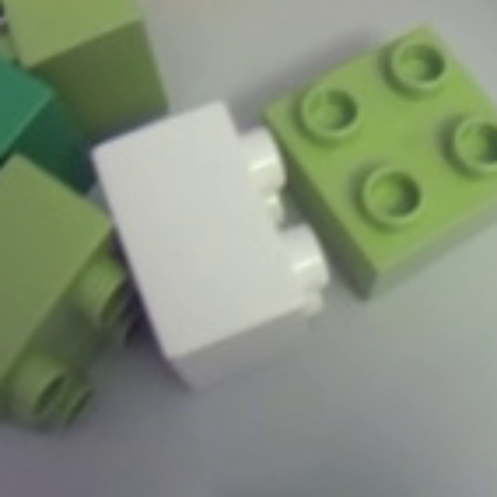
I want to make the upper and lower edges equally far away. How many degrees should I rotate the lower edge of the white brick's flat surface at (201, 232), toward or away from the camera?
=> Turn it 18 degrees away from the camera.
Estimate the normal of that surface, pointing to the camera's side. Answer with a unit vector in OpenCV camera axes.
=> (-0.03, -0.29, -0.96)
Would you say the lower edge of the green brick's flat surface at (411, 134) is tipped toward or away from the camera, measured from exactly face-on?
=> Toward the camera.
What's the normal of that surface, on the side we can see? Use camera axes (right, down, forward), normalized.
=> (-0.08, -0.30, -0.95)
